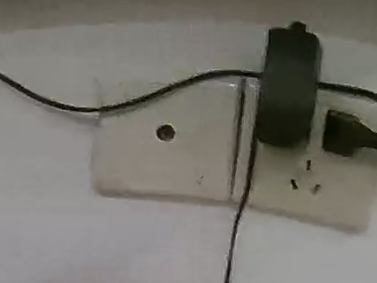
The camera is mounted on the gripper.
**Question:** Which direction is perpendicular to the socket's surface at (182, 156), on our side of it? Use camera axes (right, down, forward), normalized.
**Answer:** [-0.17, -0.02, -0.98]

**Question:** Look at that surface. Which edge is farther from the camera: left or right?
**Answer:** the left edge

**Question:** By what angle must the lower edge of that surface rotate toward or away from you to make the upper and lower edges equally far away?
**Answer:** 0°

